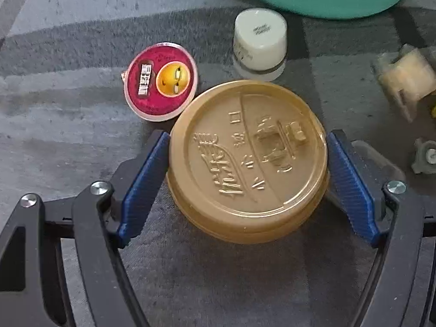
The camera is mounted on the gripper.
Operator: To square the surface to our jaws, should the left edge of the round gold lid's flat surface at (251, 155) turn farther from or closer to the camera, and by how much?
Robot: turn it 1° farther from the camera
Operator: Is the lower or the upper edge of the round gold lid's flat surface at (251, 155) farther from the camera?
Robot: upper
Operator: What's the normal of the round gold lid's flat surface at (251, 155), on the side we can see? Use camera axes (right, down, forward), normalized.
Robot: [-0.06, -0.26, -0.96]
